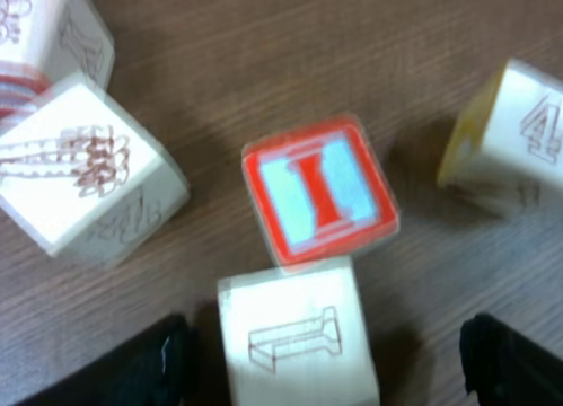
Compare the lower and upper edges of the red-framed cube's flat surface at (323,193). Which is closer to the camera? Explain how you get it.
Normal (right, down, forward): [-0.01, -0.27, -0.96]
Result: The lower edge

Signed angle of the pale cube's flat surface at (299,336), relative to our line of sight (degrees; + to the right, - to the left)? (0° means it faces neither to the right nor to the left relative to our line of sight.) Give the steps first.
Normal (right, down, forward): [0.01, -0.26, -0.97]
Result: 3

